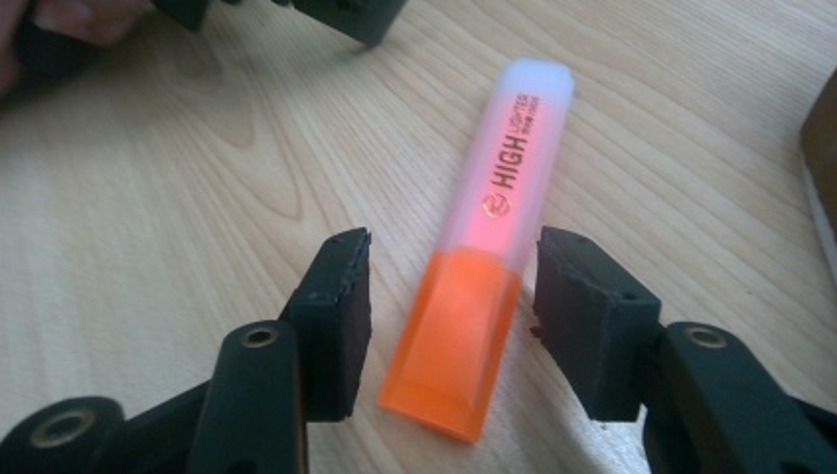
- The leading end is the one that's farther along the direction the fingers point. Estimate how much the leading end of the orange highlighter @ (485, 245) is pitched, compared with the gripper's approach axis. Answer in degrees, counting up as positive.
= 46
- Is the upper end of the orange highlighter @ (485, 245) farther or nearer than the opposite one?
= farther
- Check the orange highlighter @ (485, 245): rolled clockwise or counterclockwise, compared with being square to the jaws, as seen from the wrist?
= clockwise
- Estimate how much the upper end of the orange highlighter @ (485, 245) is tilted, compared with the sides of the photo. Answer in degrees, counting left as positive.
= -16
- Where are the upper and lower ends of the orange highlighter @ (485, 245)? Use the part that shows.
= (539, 59) and (431, 427)
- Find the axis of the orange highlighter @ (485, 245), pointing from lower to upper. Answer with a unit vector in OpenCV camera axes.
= [0.32, -0.85, 0.42]
